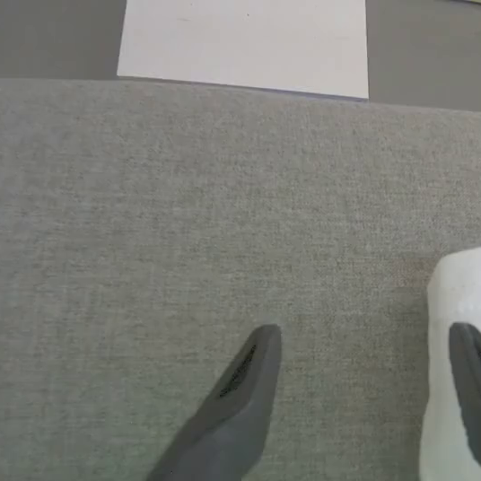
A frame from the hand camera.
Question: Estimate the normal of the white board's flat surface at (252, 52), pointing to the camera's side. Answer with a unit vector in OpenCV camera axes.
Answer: [-0.05, -0.24, -0.97]

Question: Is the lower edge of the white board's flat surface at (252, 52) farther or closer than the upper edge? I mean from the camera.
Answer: closer

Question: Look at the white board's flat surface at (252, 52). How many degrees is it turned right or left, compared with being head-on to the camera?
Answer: 0°

